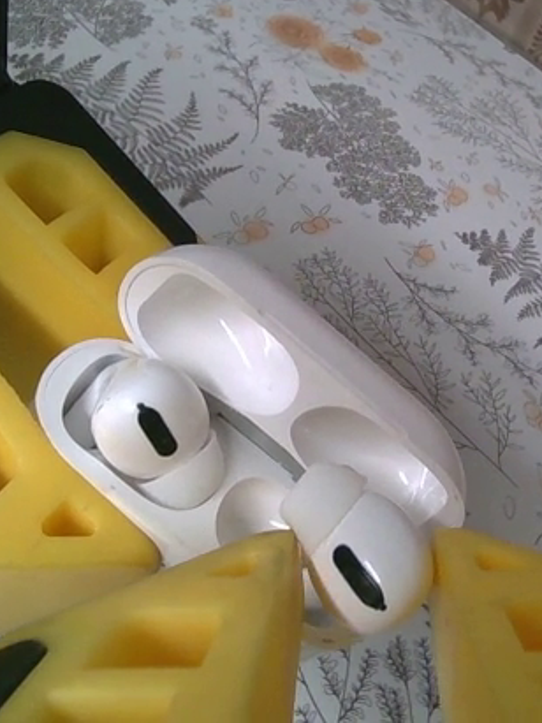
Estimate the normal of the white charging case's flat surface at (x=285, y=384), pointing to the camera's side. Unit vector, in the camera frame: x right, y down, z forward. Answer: x=-0.37, y=0.51, z=-0.78
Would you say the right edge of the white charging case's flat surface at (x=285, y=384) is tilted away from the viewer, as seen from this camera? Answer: no
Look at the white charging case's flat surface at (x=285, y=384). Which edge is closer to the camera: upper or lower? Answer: upper
